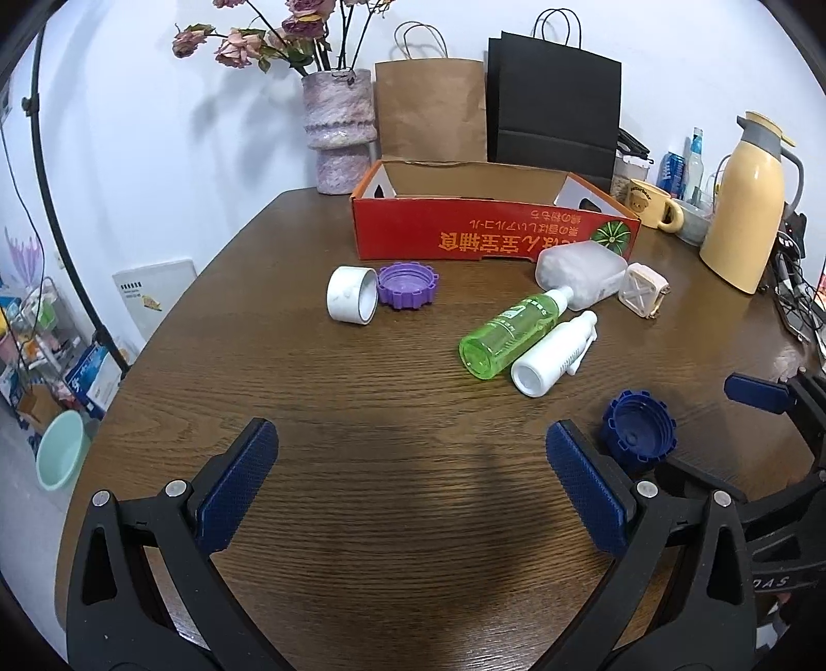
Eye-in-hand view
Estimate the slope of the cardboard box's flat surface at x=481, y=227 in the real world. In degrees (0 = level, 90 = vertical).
88 degrees
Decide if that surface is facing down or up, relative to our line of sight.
Down
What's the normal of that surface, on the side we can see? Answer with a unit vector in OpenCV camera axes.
x=-0.02, y=0.69, z=-0.72
